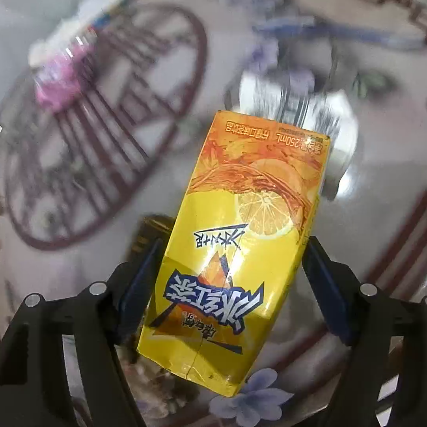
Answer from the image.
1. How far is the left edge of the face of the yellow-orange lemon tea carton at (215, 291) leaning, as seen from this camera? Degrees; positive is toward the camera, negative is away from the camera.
-15
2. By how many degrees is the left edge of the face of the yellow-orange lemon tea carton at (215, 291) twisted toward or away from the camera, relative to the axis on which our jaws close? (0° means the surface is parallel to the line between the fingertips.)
Away from the camera by 11°.
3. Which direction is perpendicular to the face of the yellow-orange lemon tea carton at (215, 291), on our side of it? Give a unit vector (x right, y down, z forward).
[-0.26, -0.19, -0.95]
